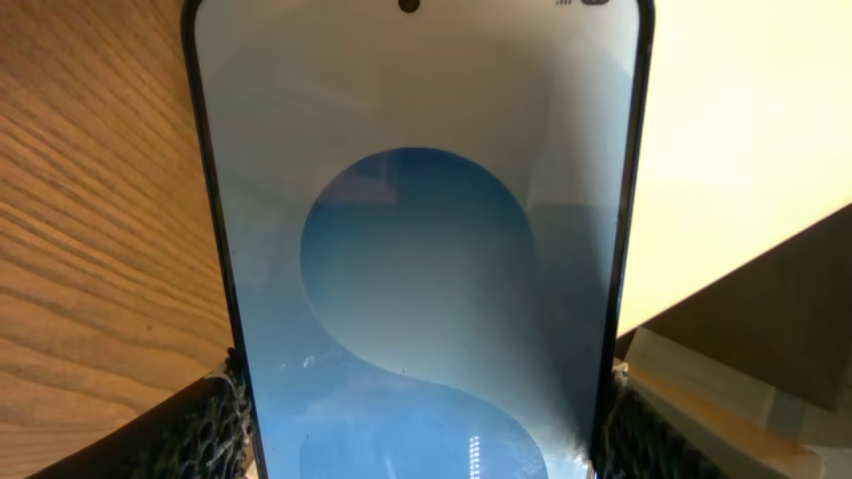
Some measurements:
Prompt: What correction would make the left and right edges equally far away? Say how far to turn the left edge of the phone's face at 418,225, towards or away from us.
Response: turn it 3° towards us

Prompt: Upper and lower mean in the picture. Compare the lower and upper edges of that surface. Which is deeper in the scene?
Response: the lower edge

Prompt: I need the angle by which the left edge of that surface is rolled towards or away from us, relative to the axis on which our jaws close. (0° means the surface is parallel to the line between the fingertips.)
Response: 1° away from us

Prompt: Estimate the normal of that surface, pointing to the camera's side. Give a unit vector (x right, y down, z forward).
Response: x=-0.03, y=0.30, z=-0.95

